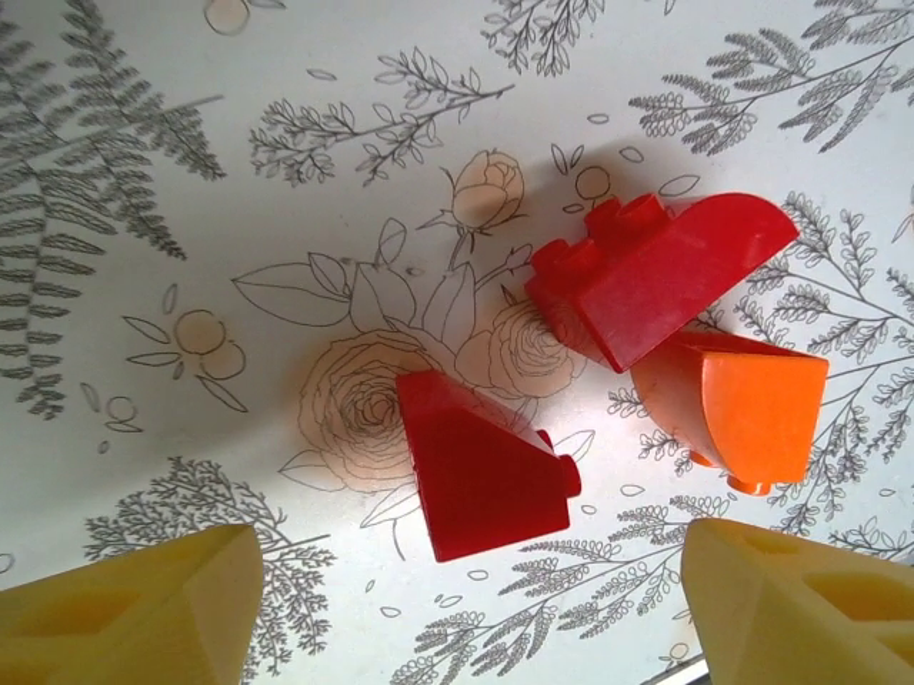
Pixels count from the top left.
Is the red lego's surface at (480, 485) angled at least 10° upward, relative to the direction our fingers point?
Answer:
Yes
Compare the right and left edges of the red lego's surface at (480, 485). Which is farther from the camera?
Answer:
Right
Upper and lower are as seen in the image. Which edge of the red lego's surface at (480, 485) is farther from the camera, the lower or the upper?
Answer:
Lower
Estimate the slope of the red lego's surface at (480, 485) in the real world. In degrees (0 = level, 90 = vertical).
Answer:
7°
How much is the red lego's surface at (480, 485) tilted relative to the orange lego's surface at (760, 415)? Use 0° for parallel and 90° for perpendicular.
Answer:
8°
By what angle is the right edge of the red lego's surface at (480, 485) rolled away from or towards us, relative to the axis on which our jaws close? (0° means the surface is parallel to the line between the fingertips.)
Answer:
8° away
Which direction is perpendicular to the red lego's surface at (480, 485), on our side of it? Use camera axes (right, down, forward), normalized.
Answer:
[0.13, 0.08, -0.99]
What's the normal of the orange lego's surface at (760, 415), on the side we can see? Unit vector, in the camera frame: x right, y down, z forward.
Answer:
[0.16, 0.21, -0.97]
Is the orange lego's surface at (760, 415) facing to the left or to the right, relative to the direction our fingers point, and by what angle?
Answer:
11° right
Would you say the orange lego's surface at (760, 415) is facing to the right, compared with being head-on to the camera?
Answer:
Yes
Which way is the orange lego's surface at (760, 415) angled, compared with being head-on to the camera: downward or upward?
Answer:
Down
